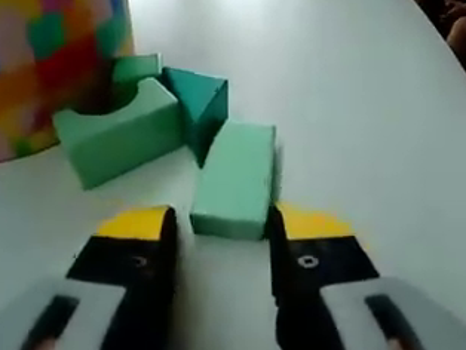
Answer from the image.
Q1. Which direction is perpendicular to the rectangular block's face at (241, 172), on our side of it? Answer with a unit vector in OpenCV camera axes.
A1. [0.04, -0.64, -0.76]

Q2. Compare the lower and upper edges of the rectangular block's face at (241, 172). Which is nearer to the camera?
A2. The lower edge.

